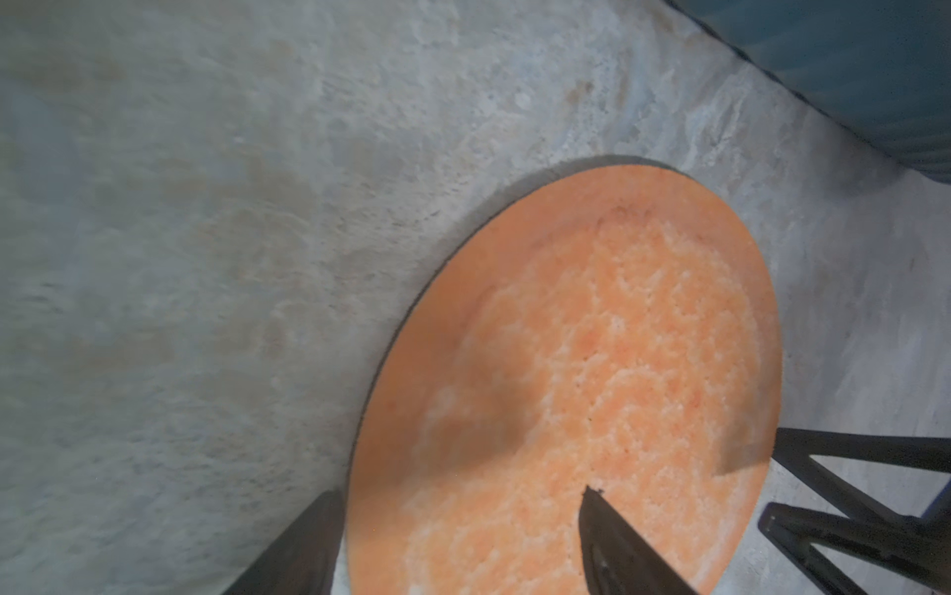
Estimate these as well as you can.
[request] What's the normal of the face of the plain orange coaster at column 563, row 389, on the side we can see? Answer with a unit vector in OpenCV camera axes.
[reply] (0.41, 0.13, -0.90)
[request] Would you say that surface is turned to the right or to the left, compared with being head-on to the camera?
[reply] right
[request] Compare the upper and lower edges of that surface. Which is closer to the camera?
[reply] upper
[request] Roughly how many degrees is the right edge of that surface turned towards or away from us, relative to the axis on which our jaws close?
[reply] away by 22 degrees
